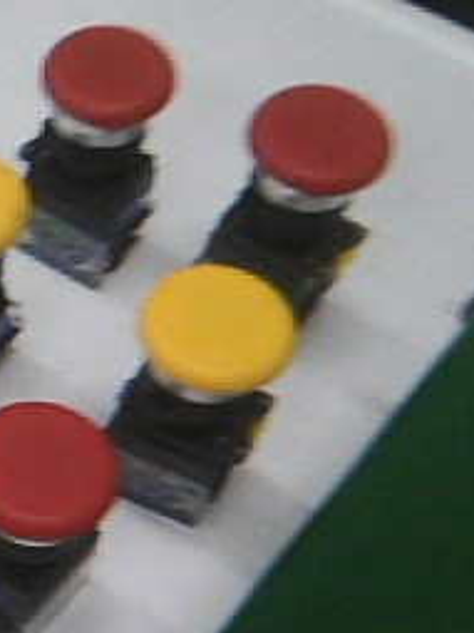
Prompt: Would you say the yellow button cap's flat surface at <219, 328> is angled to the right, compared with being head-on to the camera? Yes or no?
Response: Yes.

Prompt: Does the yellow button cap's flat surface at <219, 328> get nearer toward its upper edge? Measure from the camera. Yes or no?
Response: No.

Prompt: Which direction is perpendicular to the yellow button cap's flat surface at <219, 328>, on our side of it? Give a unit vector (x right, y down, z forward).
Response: [0.22, -0.58, -0.79]

